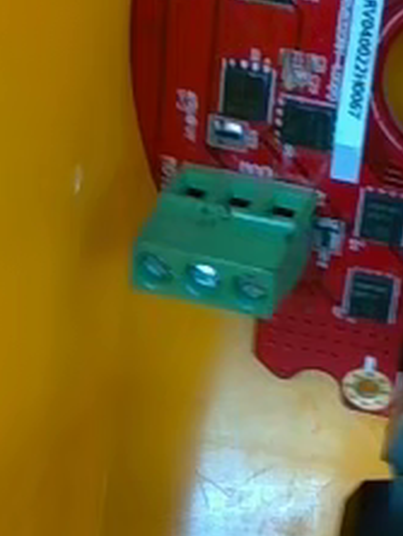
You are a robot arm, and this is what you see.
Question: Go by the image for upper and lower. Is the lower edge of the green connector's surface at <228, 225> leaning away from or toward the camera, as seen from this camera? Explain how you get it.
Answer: Normal (right, down, forward): [-0.02, -0.65, -0.76]
Result: toward

